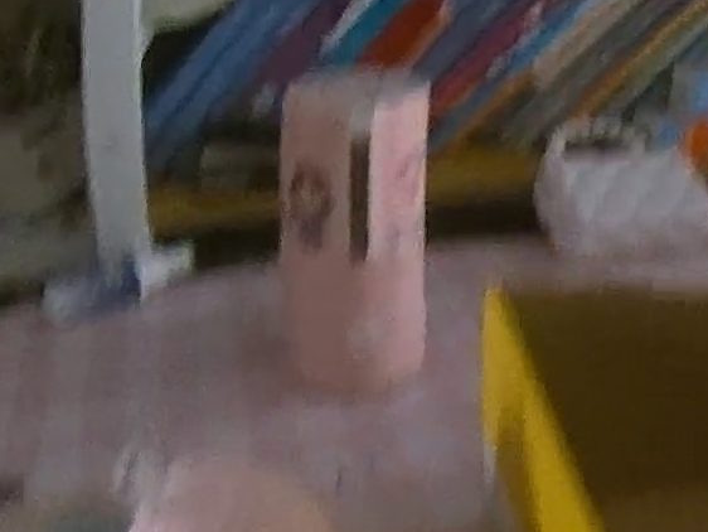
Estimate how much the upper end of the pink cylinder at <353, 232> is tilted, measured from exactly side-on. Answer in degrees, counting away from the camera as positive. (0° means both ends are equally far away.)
-22

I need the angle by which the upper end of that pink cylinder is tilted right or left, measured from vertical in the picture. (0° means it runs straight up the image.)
2 degrees left

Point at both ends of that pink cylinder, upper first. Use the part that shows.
<353, 68> and <363, 395>

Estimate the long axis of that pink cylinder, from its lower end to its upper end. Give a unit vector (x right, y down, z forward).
[-0.07, -0.91, -0.40]

